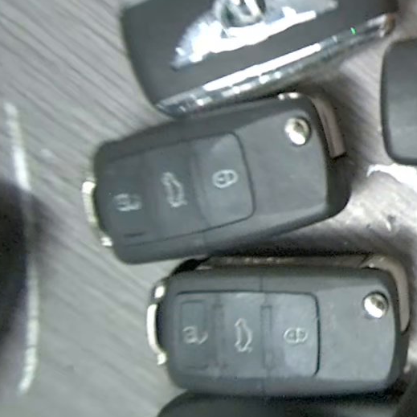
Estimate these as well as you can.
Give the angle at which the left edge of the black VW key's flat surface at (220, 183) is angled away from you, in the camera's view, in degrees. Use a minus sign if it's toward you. 34
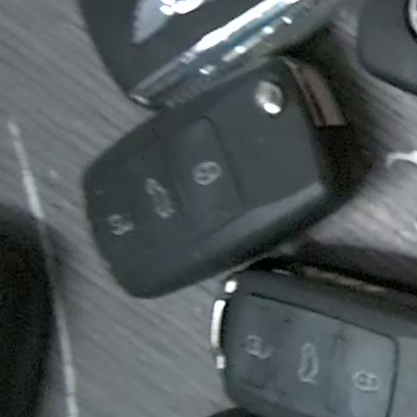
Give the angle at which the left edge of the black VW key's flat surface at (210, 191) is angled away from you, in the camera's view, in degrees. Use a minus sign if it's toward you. 47
